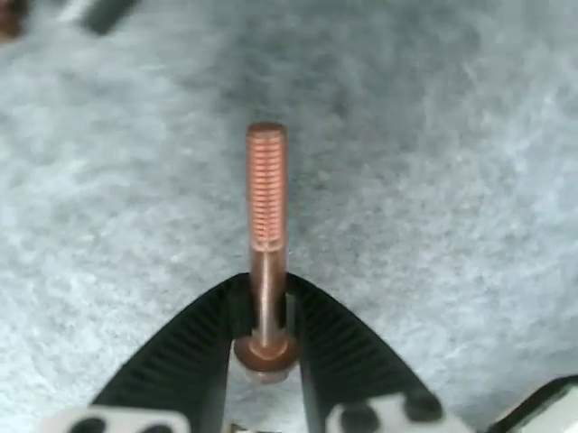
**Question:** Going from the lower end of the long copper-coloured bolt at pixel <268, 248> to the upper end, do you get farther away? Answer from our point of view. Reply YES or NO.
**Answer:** NO

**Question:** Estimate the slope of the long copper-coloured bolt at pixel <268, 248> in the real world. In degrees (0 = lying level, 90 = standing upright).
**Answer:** 11 deg

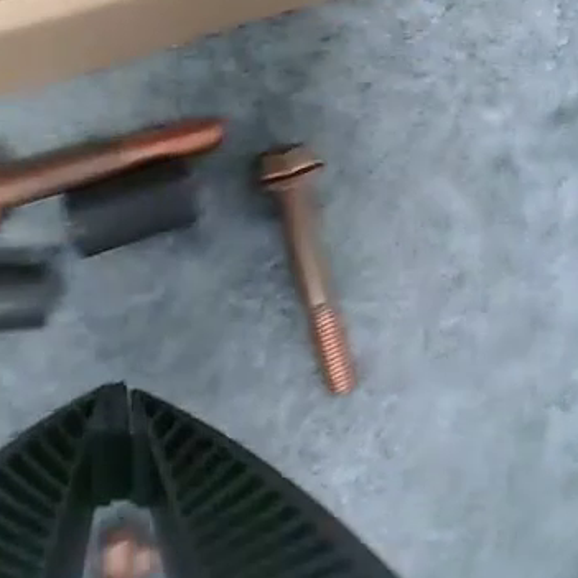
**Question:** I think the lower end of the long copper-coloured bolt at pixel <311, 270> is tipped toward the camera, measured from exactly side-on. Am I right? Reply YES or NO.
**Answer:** NO

